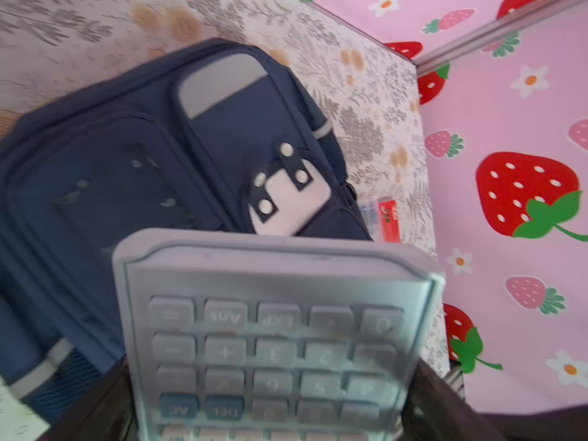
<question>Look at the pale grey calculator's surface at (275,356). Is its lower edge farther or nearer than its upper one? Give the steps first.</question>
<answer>Normal (right, down, forward): (0.08, 0.40, -0.91)
Result: Farther.</answer>
